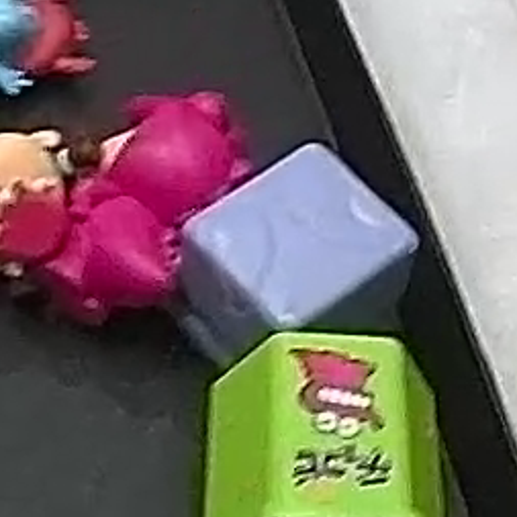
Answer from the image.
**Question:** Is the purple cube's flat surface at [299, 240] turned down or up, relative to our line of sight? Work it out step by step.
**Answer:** Normal (right, down, forward): (0.08, -0.57, -0.82)
Result: up

